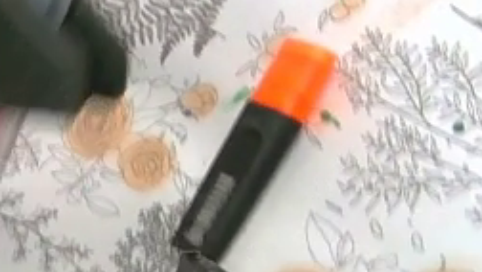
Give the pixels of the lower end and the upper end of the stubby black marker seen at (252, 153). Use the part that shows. (191, 257) and (316, 44)
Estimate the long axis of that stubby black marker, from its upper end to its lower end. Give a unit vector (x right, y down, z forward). x=-0.48, y=0.86, z=-0.16
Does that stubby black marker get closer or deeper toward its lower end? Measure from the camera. Closer.
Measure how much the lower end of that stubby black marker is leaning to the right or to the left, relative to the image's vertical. 30° left.
